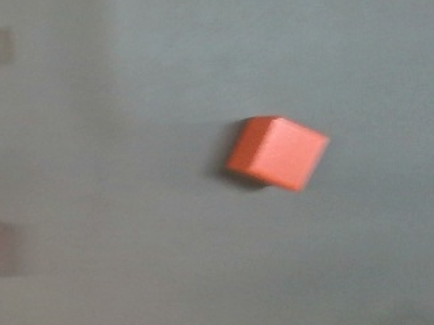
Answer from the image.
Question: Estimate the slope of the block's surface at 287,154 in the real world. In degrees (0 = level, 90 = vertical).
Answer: 0°.

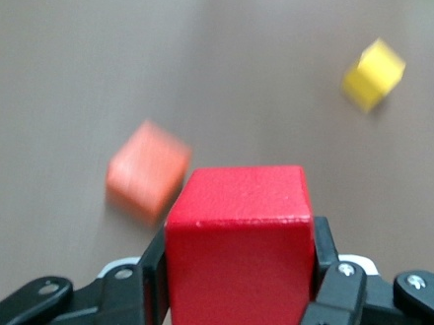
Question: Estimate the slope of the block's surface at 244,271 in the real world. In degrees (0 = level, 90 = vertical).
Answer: 44°.

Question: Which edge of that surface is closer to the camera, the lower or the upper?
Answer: The upper edge.

